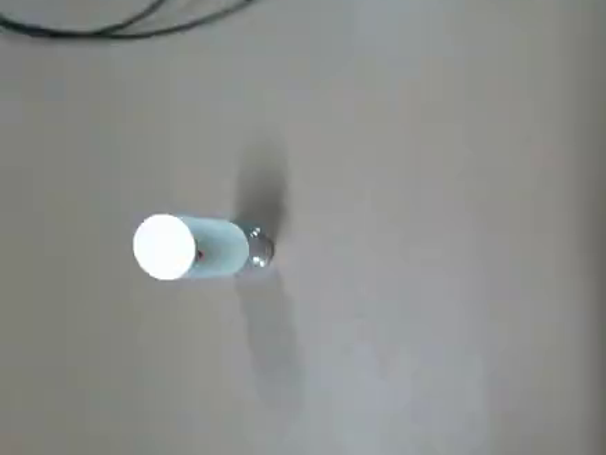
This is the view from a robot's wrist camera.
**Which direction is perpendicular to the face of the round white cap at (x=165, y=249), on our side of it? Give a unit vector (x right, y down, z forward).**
(-0.26, -0.05, -0.96)

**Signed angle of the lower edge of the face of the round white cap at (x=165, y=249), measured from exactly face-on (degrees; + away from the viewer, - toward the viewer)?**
0

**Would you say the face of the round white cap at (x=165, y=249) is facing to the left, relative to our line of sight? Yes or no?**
yes

